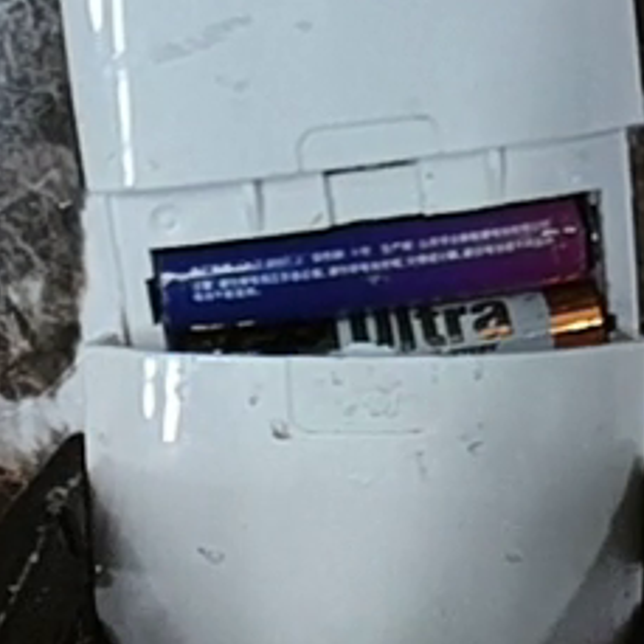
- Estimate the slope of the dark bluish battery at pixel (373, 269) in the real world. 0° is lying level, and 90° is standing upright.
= 0°
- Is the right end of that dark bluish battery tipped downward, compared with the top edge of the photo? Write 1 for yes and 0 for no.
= 0
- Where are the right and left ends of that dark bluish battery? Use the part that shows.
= (589, 232) and (156, 297)
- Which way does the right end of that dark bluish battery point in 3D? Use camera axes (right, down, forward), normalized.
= x=0.99, y=-0.14, z=-0.02
